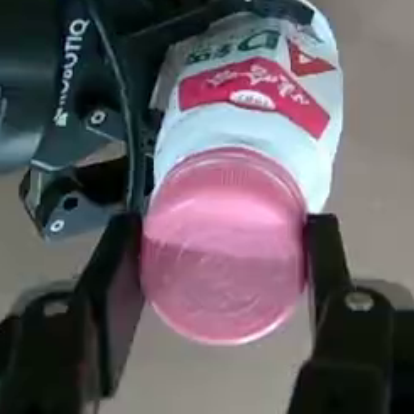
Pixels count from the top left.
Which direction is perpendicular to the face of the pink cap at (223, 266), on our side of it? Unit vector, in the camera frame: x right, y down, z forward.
[-0.07, 0.24, -0.97]
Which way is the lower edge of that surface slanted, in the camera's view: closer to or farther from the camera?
Farther.
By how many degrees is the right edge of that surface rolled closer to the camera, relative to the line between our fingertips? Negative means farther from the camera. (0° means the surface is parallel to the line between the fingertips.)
-1
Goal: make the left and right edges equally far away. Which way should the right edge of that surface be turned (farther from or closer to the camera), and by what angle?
Turn it 2° farther from the camera.
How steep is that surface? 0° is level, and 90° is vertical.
14°.
